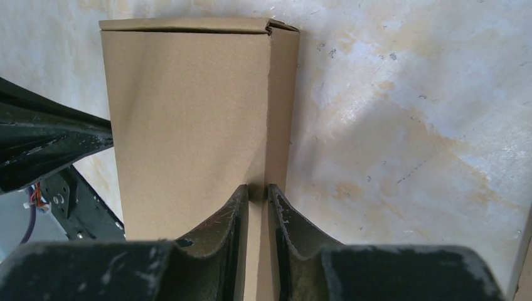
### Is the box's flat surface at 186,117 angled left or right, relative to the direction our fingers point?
Left.

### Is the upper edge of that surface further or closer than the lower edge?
Closer.

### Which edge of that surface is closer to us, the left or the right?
Right.

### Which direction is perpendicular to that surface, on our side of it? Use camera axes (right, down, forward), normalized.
(-0.49, 0.26, -0.83)

